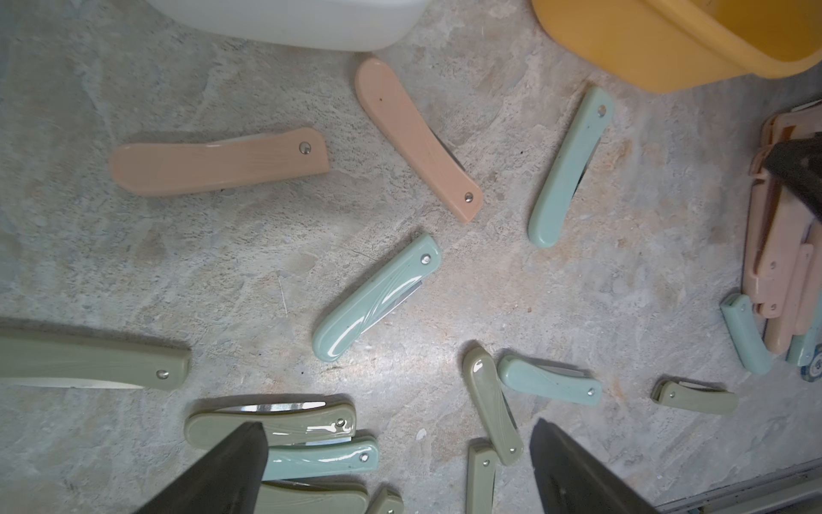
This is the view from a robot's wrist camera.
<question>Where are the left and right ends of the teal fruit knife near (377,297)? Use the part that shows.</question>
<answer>(314,353) and (437,244)</answer>
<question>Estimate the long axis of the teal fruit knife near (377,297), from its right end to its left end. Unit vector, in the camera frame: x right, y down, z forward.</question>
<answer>(-0.76, 0.63, -0.14)</answer>
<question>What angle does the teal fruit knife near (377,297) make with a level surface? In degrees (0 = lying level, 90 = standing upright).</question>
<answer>3 degrees.</answer>
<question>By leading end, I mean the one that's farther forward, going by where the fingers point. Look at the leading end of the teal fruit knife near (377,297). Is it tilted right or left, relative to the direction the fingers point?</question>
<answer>Right.</answer>
